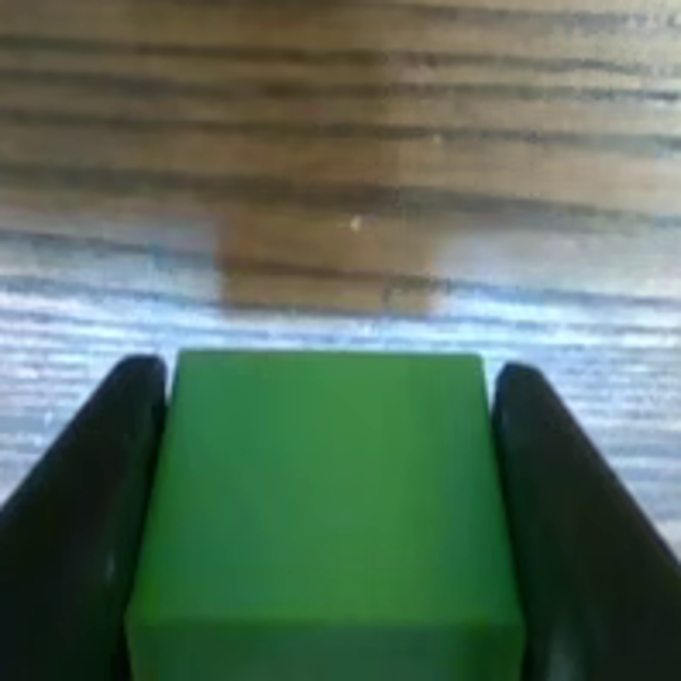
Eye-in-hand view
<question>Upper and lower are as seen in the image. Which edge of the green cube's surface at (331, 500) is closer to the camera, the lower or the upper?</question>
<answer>lower</answer>
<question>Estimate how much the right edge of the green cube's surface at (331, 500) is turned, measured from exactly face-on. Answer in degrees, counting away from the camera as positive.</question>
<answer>5</answer>
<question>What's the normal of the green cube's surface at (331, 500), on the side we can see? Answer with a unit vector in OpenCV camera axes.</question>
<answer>[0.07, -0.73, -0.68]</answer>
